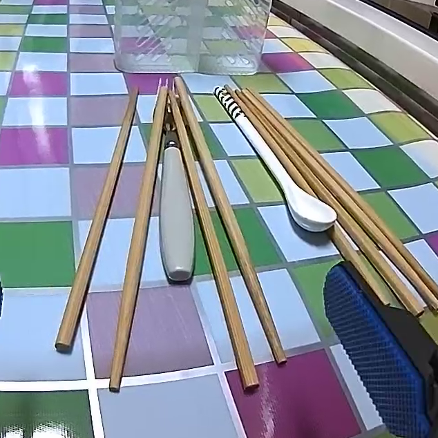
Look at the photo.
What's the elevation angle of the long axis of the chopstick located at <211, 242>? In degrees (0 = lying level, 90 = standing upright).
1 degree
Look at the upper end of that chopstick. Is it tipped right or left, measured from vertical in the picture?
left
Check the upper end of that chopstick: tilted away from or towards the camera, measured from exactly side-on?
away
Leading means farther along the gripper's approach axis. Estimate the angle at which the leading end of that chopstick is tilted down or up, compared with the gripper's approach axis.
20 degrees up
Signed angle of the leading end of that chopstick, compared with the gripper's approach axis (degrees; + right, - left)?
-7
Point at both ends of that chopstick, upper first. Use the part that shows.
<170, 94> and <251, 389>
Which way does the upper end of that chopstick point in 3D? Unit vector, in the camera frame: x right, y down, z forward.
[-0.22, -0.70, 0.68]
